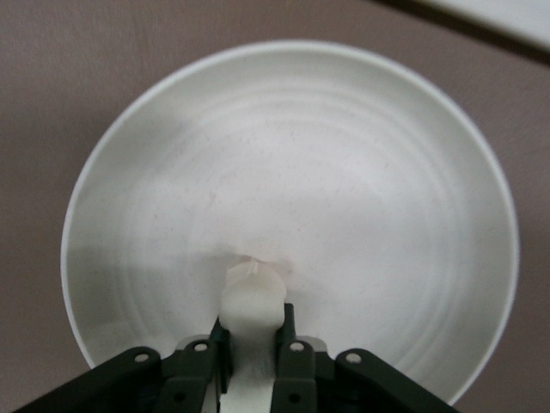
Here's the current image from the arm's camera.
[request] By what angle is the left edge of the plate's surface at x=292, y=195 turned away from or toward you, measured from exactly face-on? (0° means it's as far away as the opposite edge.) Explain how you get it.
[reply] Normal (right, down, forward): (0.01, 0.22, -0.98)
Result: toward by 4°
